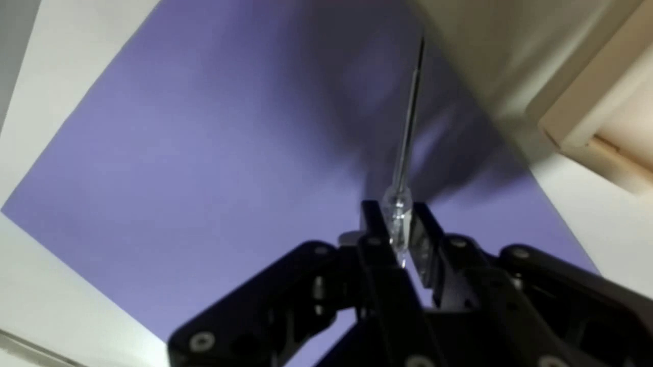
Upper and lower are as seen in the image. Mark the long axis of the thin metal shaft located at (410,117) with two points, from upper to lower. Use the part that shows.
(423,35) and (398,192)
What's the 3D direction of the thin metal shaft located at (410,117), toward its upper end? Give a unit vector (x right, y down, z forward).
[0.06, -0.90, -0.43]
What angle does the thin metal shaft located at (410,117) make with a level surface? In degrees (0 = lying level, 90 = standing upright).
3 degrees.
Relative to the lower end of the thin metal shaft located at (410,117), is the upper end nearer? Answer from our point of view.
Yes.
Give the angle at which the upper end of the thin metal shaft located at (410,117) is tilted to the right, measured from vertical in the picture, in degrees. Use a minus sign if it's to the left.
9
